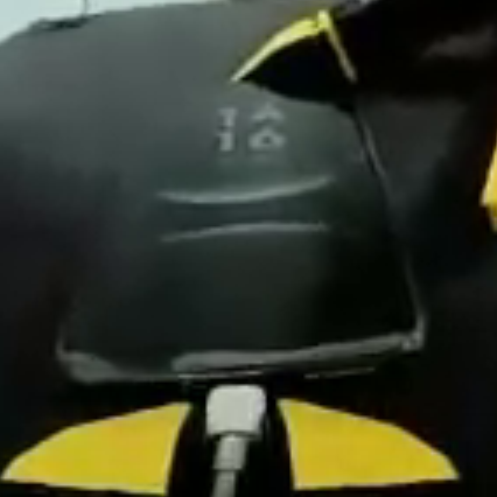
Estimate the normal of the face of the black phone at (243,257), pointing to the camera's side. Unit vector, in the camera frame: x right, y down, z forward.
[-0.11, -0.85, -0.52]
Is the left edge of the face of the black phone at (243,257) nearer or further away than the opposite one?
Further away.
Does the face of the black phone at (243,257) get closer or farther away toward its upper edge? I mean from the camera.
Farther away.
